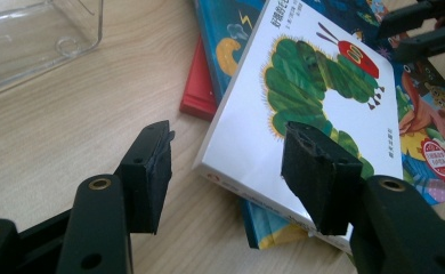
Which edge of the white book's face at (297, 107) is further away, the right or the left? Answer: right
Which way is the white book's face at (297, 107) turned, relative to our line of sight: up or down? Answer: up
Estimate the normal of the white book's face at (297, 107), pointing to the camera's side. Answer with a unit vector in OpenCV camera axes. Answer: [0.42, -0.38, -0.82]
